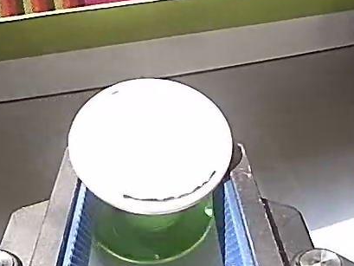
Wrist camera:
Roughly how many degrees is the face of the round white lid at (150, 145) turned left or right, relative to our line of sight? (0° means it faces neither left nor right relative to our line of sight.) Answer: right by 2°
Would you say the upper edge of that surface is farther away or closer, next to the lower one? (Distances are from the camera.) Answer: farther away
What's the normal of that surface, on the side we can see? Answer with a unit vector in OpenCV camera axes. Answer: x=0.06, y=-0.55, z=-0.83
